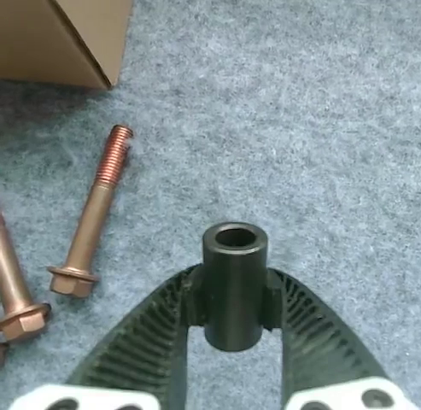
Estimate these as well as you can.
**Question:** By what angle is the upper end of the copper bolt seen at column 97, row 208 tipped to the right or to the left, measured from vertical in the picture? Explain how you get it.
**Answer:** Ends: upper column 124, row 126; lower column 67, row 295
Result: 19° to the right

